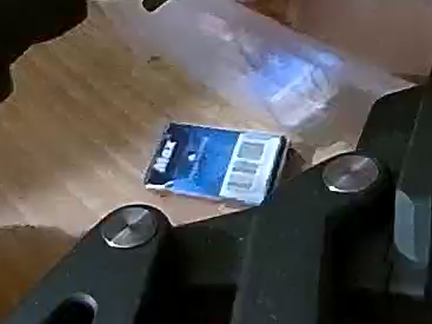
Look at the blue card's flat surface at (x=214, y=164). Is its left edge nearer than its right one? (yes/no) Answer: No.
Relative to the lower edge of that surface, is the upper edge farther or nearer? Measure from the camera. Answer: Farther.
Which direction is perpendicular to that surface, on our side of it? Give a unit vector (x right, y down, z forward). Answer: (-0.41, -0.51, -0.76)
